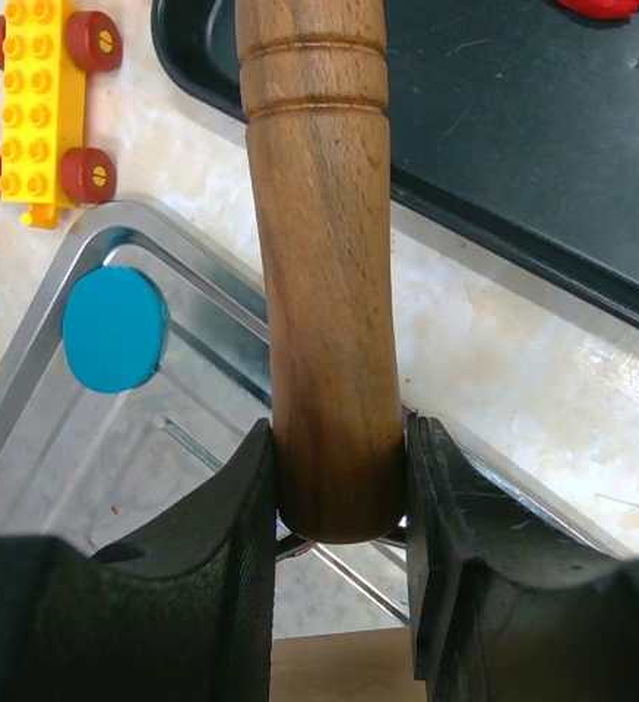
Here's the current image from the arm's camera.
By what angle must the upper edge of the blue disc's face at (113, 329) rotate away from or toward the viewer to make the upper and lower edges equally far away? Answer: turn it away from the viewer by 4 degrees
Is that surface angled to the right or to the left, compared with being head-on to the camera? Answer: left
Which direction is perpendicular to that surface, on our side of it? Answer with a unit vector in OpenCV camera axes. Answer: [-0.31, 0.09, -0.95]
